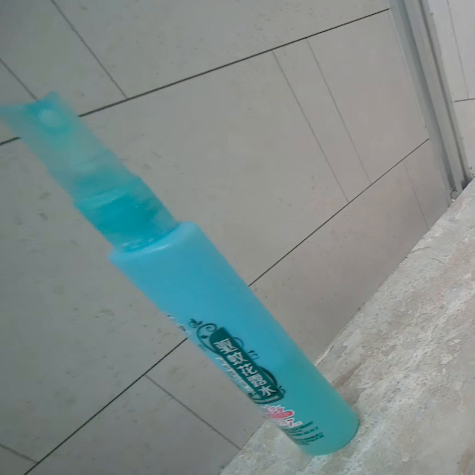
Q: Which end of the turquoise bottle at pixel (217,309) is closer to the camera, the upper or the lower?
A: The upper end.
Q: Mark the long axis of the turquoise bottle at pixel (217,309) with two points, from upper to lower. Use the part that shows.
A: (22,101) and (343,446)
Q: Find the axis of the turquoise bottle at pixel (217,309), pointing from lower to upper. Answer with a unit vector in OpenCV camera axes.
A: x=-0.52, y=-0.82, z=-0.25
